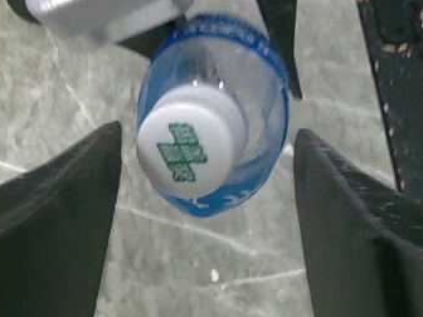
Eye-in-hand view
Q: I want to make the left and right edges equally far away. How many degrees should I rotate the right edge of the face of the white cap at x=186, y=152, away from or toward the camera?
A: Turn it 11 degrees away from the camera
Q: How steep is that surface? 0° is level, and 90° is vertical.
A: 44 degrees
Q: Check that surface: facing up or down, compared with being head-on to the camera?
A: Down
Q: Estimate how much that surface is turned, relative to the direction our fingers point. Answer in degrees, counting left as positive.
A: 6
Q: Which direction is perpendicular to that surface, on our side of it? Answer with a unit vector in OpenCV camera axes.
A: [-0.13, 0.39, -0.91]
